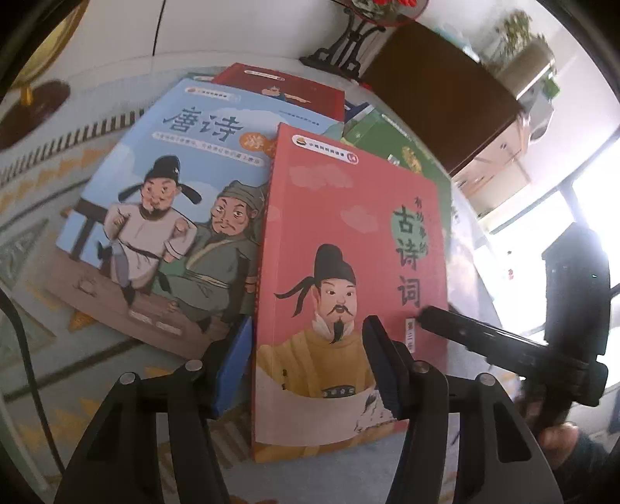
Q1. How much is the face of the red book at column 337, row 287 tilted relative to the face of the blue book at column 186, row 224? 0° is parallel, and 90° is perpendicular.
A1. 5 degrees

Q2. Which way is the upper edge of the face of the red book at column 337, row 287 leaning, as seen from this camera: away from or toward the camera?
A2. away

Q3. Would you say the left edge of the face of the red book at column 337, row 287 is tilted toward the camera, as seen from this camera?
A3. yes

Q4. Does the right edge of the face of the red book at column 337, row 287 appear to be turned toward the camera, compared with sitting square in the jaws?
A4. no

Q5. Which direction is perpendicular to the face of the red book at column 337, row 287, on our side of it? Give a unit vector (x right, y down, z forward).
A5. x=0.39, y=-0.28, z=-0.88

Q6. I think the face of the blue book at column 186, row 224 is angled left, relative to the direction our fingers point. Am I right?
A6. no

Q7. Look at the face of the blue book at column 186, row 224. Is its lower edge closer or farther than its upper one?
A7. closer

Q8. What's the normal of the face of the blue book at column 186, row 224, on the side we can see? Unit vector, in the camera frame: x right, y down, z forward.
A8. x=0.34, y=-0.35, z=-0.88

